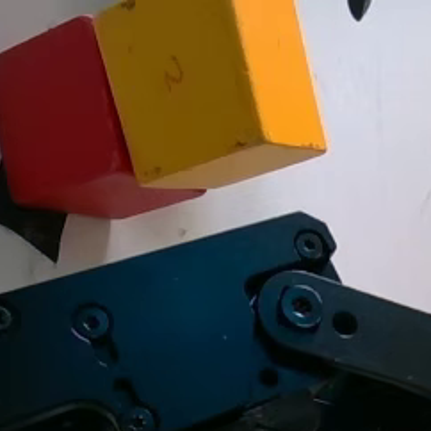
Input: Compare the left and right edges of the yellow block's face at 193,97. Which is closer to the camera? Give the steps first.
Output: Normal (right, down, forward): (-0.57, 0.04, -0.82)
Result: The right edge.
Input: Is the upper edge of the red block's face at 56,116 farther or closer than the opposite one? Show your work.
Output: Normal (right, down, forward): (-0.54, -0.08, -0.83)
Result: Farther.
